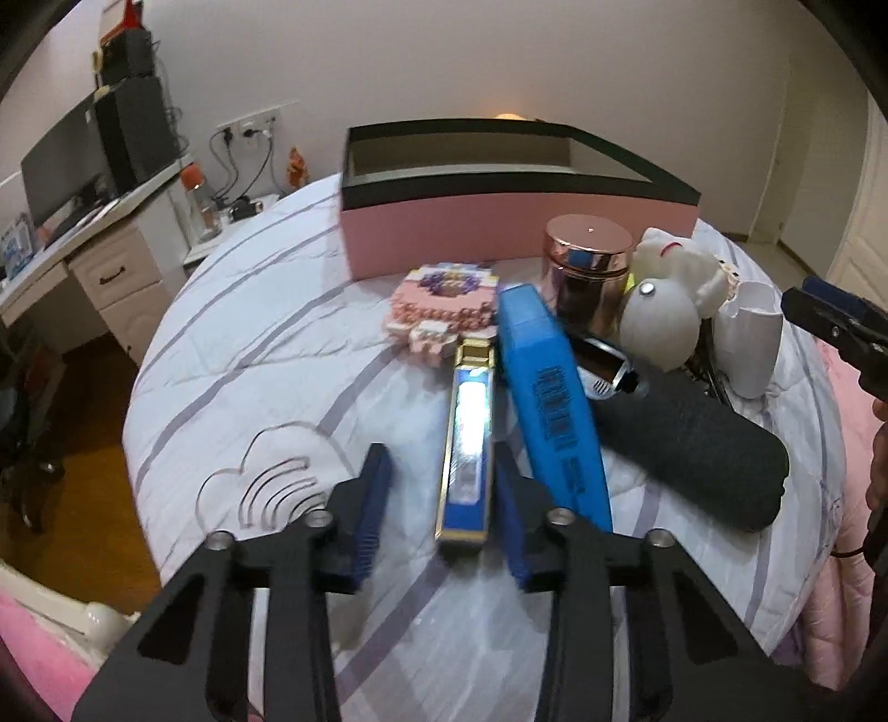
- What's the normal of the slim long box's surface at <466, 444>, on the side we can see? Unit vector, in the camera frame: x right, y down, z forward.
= x=-0.09, y=-0.64, z=-0.77
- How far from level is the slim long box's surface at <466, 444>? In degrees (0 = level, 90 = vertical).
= 5 deg
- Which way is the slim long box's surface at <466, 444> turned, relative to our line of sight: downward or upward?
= Up
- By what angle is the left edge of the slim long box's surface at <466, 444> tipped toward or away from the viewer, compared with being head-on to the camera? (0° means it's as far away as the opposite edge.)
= 2 deg away
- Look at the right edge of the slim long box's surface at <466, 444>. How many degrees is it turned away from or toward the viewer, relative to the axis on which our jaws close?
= 7 deg toward
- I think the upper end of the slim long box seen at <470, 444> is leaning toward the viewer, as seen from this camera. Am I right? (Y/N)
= N
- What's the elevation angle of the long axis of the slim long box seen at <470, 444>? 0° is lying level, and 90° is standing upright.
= 3 deg
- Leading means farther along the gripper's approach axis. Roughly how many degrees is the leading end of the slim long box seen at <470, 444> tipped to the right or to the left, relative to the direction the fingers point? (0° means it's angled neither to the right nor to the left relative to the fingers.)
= 9 deg right
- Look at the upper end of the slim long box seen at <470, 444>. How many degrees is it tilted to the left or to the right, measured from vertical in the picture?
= 4 deg right
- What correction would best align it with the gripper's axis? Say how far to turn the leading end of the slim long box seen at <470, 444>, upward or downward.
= Turn it 37 deg down
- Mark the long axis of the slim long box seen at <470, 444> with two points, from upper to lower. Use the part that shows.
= <477, 335> and <460, 551>
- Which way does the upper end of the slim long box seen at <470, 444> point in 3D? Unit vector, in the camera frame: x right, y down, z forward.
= x=0.10, y=-0.77, z=0.63
